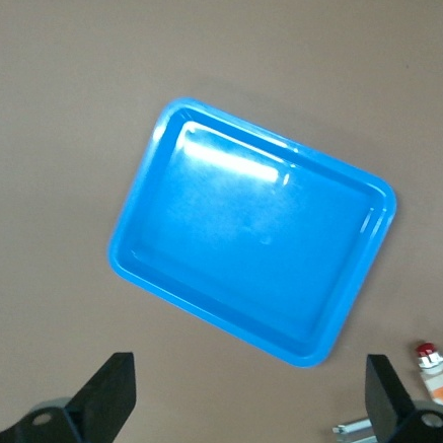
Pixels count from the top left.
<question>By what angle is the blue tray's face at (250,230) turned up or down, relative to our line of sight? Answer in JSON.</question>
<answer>{"direction": "down", "degrees": 2}</answer>
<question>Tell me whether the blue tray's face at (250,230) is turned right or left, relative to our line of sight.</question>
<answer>Left</answer>
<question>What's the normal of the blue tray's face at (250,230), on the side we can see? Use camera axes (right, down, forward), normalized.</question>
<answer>[-0.29, 0.02, -0.96]</answer>
